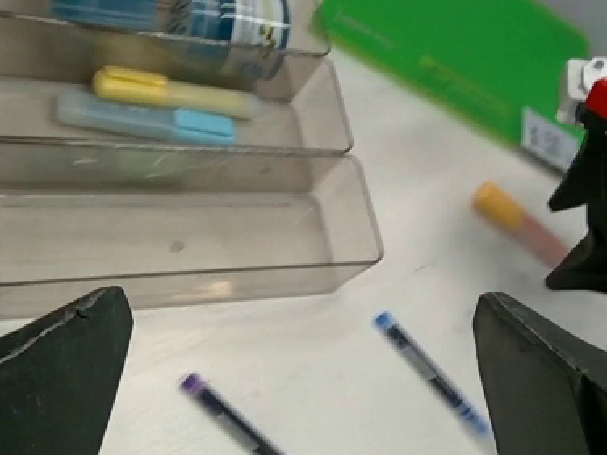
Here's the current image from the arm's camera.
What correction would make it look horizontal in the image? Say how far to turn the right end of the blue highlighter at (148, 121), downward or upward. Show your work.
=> Ends: right (235, 135); left (55, 107)
Result: turn it upward by 9 degrees
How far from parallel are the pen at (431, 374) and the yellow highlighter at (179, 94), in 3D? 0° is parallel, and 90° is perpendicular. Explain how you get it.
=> Ends: upper (378, 315); lower (488, 436)
Axis, lower to upper (right, down, forward): (-0.67, -0.74, 0.02)
Other ends: right (260, 108); left (92, 80)
Other axis, left to right: (0.83, 0.04, 0.56)
Result: 55 degrees
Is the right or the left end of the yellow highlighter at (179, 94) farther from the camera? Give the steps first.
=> Ends: left (92, 80); right (260, 108)
Axis, right to left (right, down, forward): (-0.83, -0.04, -0.56)
Result: the right end
